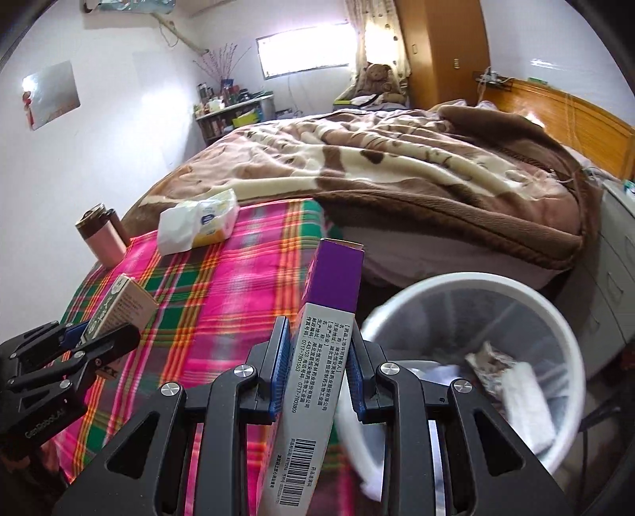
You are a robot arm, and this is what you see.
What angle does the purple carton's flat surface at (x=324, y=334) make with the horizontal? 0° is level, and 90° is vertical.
28 deg.
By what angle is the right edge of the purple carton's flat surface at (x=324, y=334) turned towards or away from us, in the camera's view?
Away from us by 9 deg.
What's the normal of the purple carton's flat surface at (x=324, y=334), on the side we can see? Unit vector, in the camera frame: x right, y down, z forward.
[0.13, -0.42, -0.90]
